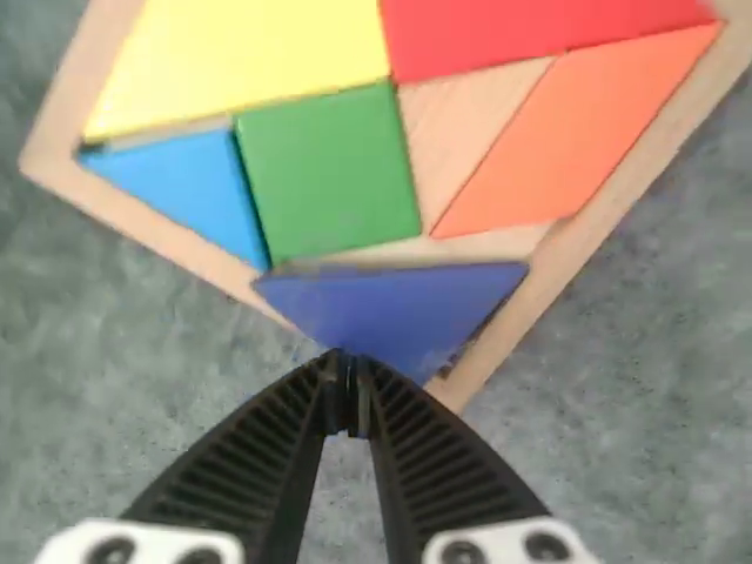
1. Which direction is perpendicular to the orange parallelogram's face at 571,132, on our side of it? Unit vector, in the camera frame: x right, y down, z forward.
x=0.02, y=0.35, z=-0.94
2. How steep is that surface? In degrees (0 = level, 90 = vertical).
1 degree
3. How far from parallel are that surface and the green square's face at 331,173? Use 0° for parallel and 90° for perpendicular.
1 degree
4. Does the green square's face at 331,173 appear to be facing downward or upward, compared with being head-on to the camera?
down
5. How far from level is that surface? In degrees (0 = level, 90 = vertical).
2 degrees
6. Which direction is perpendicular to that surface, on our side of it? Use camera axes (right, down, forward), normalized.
x=0.01, y=0.37, z=-0.93
